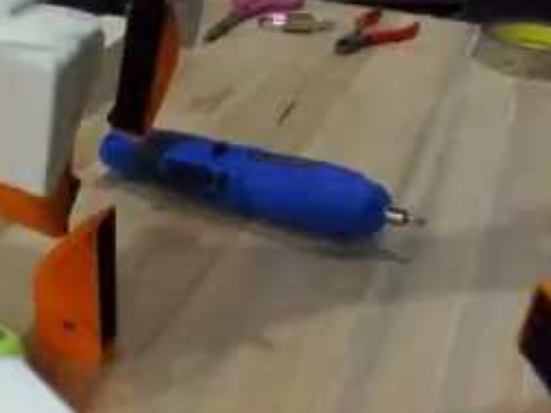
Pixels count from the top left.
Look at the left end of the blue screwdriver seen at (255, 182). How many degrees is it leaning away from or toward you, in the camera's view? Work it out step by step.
Ends: left (101, 143); right (416, 222)
Axis, right to left (right, down, forward): [-0.92, -0.25, 0.31]
Result: away by 20°
